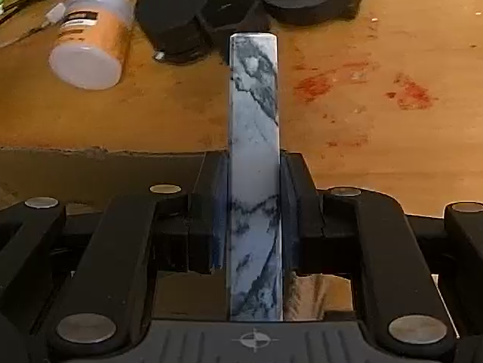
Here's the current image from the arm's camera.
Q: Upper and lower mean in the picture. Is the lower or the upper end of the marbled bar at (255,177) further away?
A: upper
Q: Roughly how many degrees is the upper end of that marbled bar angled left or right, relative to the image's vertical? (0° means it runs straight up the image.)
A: 1 degree left
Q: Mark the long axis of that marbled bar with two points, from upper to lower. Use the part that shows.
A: (253,33) and (256,320)
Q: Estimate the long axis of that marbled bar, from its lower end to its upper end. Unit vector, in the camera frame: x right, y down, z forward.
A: (0.00, -0.99, 0.14)
